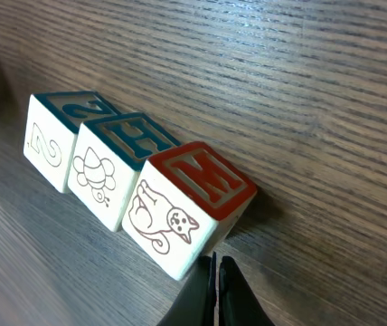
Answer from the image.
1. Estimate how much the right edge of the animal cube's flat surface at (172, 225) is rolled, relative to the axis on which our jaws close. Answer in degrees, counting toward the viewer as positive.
29
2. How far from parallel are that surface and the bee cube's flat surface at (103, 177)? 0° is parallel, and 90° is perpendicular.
2°.
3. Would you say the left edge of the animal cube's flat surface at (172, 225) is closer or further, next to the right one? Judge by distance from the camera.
Further.
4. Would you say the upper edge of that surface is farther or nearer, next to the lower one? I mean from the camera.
Nearer.
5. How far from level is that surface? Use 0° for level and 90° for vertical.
5°.
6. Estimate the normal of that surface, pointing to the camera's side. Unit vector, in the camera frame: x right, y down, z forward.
x=-0.56, y=0.18, z=-0.81
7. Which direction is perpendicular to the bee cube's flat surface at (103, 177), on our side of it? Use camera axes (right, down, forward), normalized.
x=-0.57, y=0.20, z=-0.80
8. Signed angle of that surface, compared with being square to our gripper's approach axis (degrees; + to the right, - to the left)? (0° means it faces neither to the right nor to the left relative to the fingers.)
-30
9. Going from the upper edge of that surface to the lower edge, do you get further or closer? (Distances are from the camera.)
Further.
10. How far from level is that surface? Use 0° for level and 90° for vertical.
3°.
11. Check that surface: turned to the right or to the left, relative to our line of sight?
To the left.
